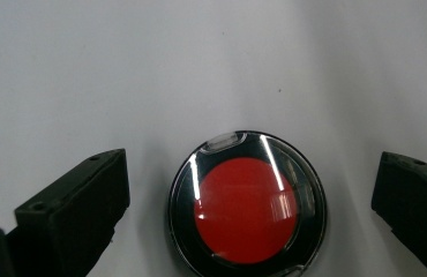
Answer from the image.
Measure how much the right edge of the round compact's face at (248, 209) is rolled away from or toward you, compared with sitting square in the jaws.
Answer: 0°
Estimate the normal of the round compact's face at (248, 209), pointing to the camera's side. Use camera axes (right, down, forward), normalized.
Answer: (-0.03, -0.22, -0.97)
